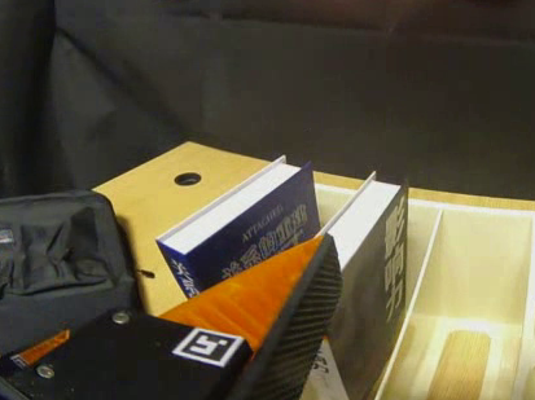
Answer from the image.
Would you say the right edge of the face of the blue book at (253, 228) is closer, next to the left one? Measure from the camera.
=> No.
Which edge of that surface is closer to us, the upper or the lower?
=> The upper edge.
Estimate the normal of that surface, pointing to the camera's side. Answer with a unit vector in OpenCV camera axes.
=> (0.79, 0.24, -0.56)
